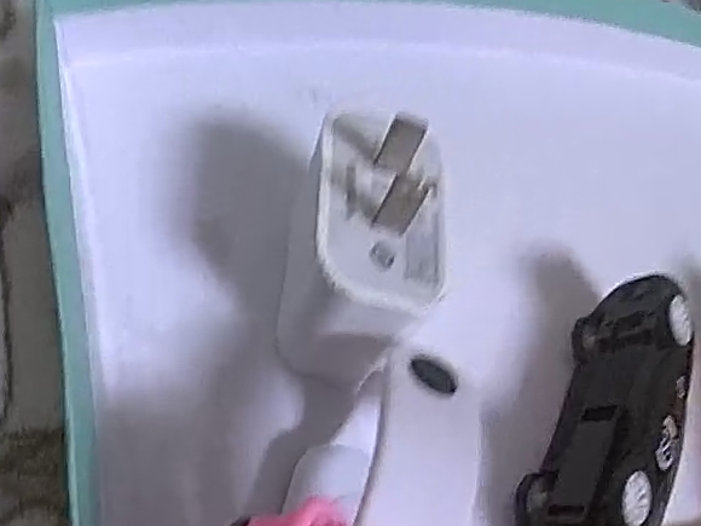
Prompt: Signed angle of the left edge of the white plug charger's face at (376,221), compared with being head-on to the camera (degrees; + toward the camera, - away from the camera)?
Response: 18

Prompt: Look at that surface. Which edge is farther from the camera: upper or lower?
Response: Upper.

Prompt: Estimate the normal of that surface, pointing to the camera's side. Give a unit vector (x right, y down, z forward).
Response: [0.25, -0.42, -0.87]

